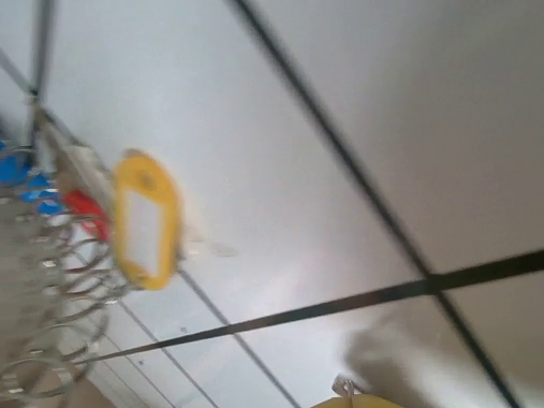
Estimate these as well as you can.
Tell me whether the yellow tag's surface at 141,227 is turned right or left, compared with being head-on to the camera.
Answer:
Left
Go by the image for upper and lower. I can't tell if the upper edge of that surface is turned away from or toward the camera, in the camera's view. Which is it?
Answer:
Toward
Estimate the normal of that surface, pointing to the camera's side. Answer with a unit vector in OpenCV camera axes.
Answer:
(-0.58, 0.32, -0.74)
